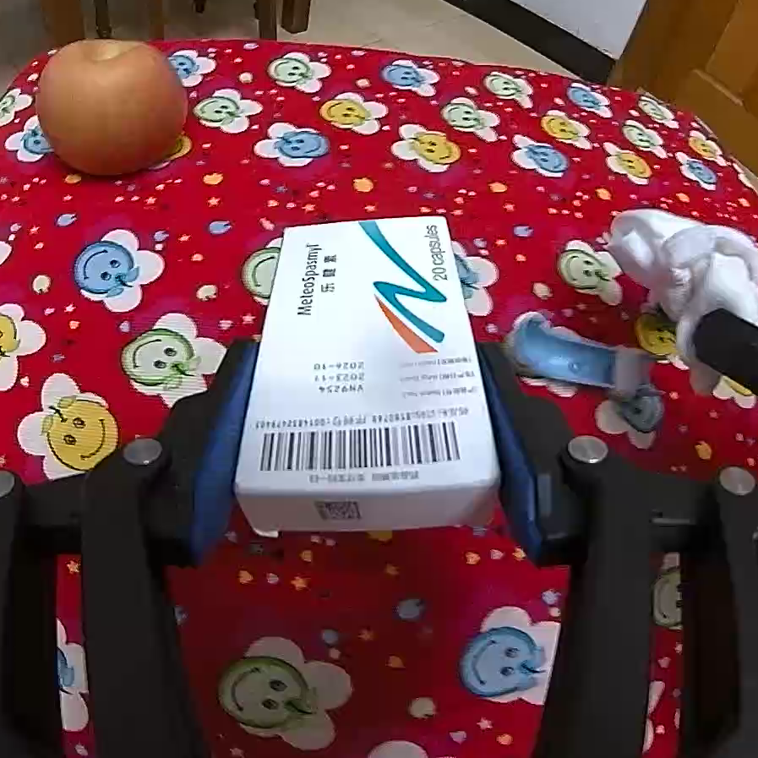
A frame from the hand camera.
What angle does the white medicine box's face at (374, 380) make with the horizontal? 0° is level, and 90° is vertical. 18 degrees
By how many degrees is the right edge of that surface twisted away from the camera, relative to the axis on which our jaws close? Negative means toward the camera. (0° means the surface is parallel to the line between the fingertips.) -5
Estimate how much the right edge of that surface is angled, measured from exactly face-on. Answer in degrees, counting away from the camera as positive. -5
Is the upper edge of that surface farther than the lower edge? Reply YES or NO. YES
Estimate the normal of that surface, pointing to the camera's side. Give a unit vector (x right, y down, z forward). (-0.07, -0.60, -0.79)
